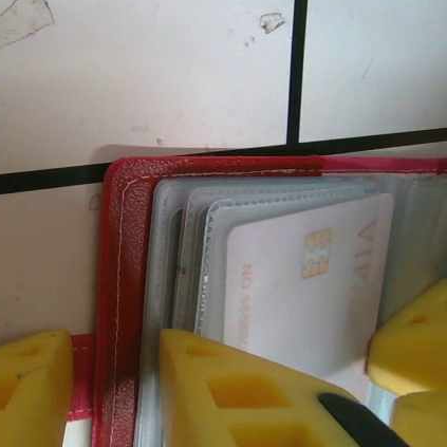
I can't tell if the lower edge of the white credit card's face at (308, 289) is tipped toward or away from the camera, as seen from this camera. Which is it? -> away
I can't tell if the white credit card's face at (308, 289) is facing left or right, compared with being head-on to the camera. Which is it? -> right
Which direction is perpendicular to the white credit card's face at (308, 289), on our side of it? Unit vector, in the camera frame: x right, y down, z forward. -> (0.64, 0.24, -0.73)
